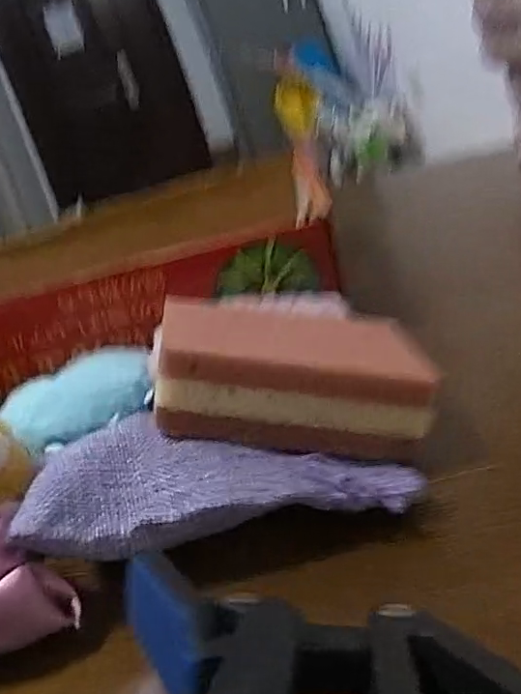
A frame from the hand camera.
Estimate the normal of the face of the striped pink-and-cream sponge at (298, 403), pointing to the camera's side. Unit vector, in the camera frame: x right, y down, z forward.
(0.10, 0.11, -0.99)

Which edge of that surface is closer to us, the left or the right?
Left

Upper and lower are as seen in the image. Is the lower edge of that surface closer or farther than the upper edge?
Farther

